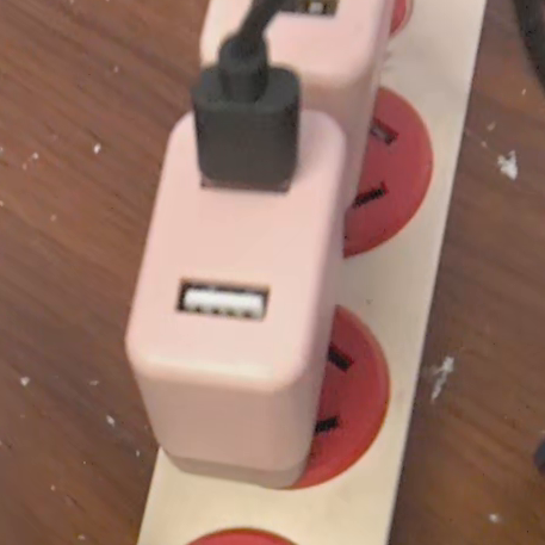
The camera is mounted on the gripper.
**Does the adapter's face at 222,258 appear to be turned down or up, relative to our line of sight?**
Up.

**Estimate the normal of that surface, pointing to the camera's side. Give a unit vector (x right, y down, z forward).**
(-0.06, -0.44, -0.89)

